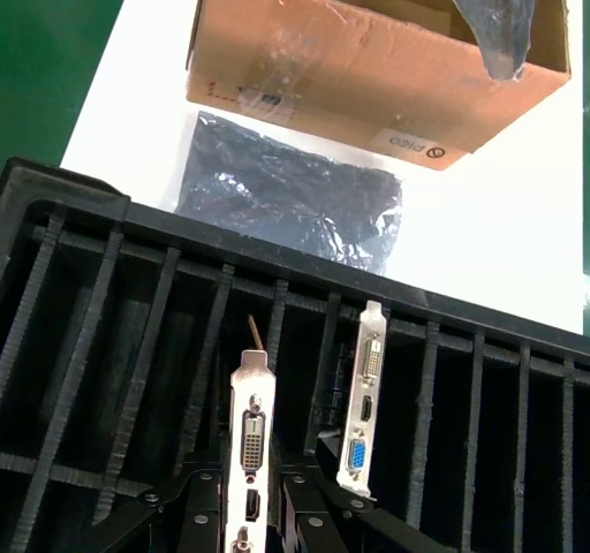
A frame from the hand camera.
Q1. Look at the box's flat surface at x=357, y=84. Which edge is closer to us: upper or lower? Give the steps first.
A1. Normal (right, down, forward): (-0.14, 0.94, -0.30)
Result: The upper edge.

